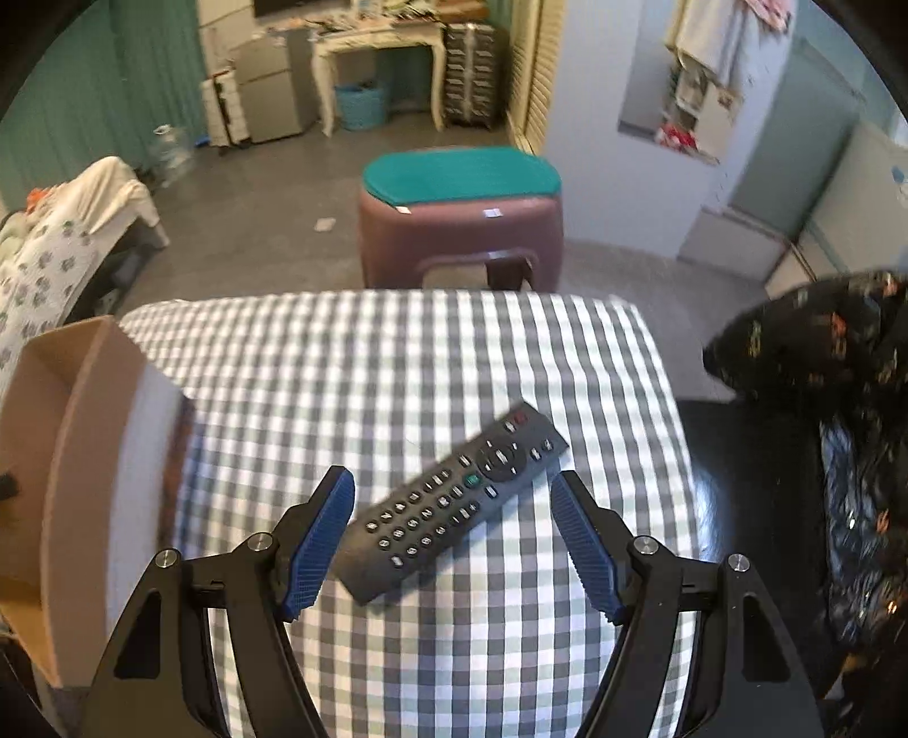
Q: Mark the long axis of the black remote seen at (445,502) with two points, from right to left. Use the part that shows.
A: (548,419) and (337,577)
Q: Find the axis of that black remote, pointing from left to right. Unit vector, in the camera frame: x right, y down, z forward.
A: x=0.78, y=-0.51, z=0.36
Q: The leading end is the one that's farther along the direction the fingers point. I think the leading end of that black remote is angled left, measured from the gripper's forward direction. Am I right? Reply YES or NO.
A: NO
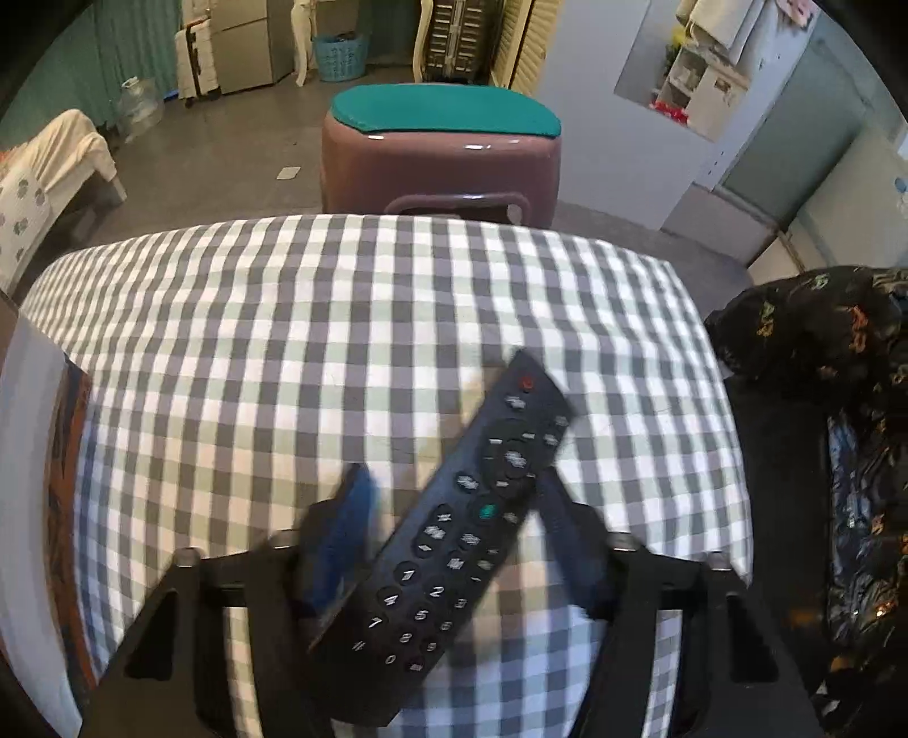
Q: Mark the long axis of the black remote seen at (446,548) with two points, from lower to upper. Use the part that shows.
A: (324,712) and (552,366)
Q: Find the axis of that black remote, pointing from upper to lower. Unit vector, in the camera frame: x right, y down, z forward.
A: x=-0.52, y=0.67, z=-0.53
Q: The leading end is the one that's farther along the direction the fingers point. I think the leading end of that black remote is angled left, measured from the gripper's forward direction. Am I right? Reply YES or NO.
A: NO
